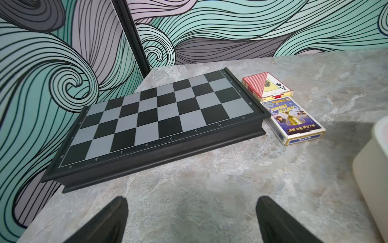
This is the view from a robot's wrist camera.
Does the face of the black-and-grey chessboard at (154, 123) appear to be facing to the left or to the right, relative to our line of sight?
left
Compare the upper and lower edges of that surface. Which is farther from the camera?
upper
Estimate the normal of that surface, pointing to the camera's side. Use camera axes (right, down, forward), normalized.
(-0.16, -0.71, -0.68)
